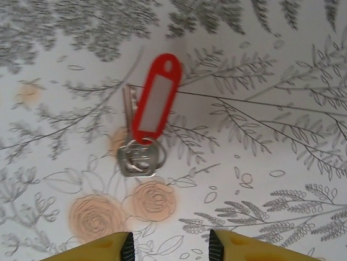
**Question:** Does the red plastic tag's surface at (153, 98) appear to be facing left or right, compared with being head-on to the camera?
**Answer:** right

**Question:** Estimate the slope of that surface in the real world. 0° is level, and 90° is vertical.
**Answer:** 55°

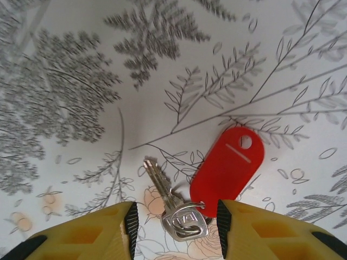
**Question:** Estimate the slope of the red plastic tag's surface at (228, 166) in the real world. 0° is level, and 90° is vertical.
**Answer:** 9°

